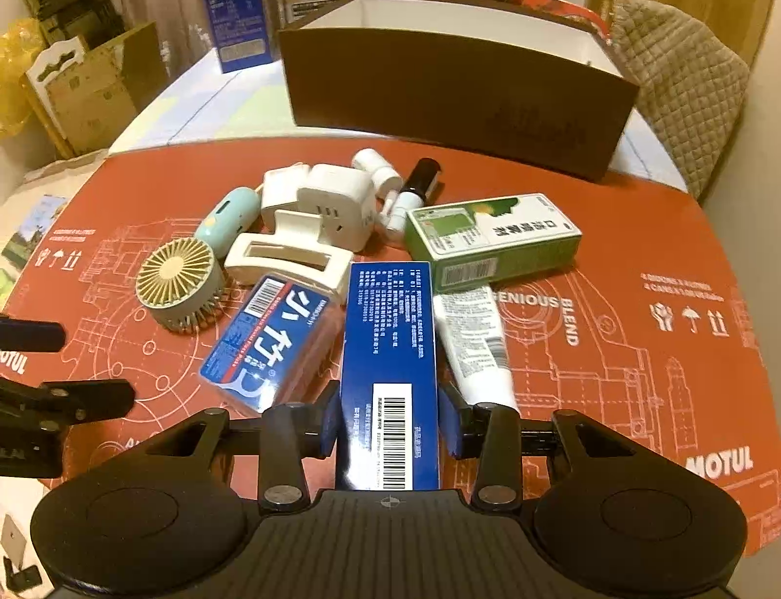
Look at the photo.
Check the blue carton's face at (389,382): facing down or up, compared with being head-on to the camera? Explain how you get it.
Normal (right, down, forward): [-0.01, -0.58, -0.81]
Result: Up.
